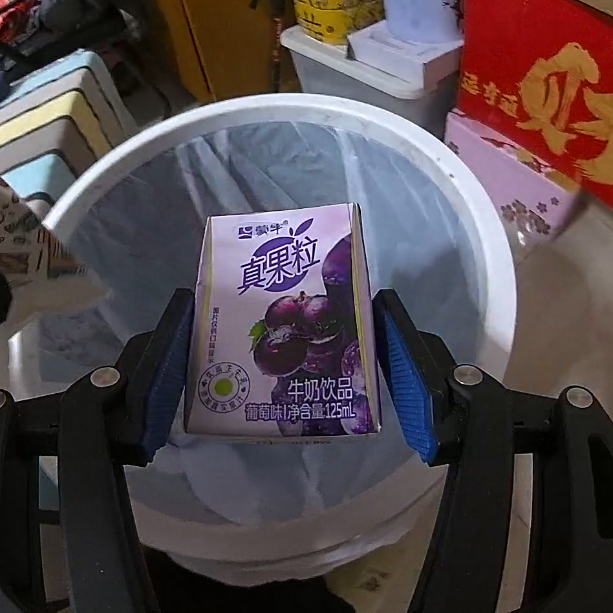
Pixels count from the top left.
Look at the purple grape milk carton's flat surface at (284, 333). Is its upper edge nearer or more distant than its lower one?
More distant
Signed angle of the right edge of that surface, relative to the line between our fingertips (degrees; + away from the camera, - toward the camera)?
-11
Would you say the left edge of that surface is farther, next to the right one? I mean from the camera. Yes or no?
Yes
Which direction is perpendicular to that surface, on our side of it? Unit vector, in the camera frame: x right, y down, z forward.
[-0.13, -0.39, -0.91]
